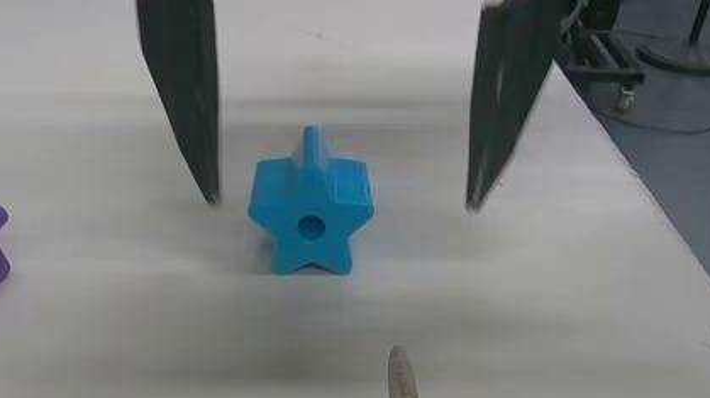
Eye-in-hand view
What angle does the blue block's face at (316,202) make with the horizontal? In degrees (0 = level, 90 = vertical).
85 degrees.
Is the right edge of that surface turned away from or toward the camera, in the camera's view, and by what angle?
4 degrees toward.
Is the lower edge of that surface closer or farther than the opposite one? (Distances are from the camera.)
Farther.
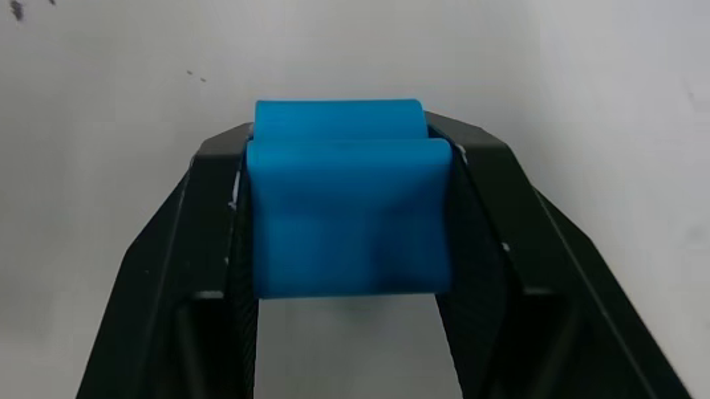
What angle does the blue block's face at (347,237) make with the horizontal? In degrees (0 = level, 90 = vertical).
20 degrees.
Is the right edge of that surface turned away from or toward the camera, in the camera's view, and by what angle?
6 degrees away.
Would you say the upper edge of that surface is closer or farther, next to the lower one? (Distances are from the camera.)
Closer.
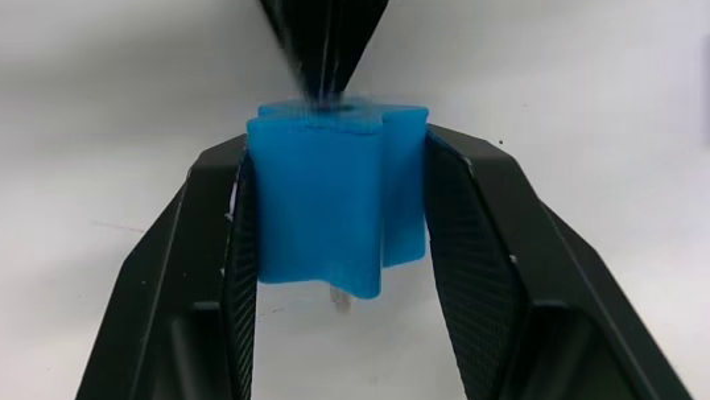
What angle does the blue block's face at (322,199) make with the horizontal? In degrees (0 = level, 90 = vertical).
25 degrees.
